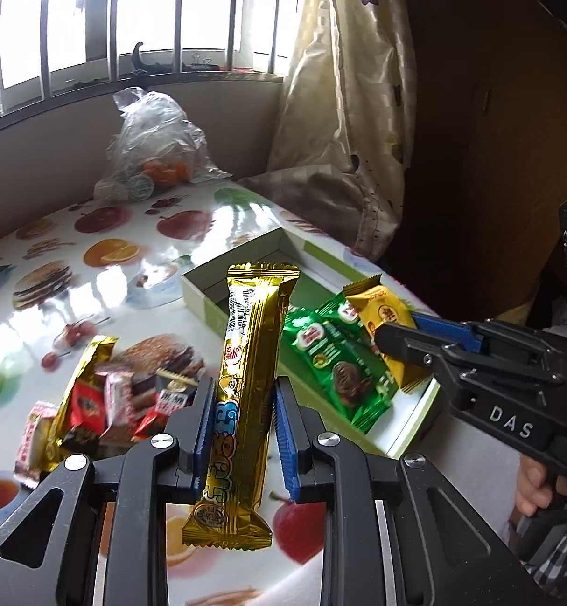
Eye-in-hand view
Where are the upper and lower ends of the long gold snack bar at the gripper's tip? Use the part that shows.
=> column 259, row 262 and column 226, row 550
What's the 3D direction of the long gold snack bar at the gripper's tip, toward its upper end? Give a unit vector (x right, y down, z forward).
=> x=0.04, y=-0.86, z=0.50
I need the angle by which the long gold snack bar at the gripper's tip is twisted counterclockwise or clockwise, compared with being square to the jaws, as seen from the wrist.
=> CW by 9°
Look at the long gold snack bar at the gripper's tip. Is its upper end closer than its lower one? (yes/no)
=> no
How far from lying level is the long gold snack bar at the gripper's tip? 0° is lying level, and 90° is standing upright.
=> 14°
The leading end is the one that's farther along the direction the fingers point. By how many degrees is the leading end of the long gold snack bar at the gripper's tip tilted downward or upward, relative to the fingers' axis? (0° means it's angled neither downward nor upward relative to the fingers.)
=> up by 47°
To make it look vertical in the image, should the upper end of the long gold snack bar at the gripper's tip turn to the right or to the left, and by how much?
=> turn it left by 7°
